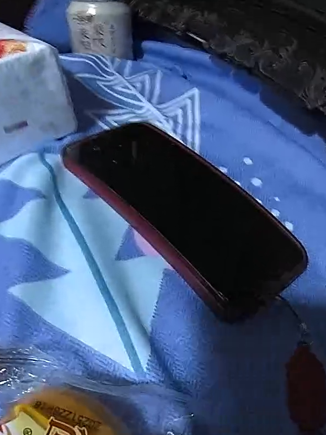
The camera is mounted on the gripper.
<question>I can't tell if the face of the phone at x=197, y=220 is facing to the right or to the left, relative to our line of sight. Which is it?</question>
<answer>Right.</answer>
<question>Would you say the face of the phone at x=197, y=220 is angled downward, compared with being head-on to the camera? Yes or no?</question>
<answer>No.</answer>
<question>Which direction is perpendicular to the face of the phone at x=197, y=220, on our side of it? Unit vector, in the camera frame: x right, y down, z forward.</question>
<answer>x=0.14, y=-0.68, z=-0.72</answer>
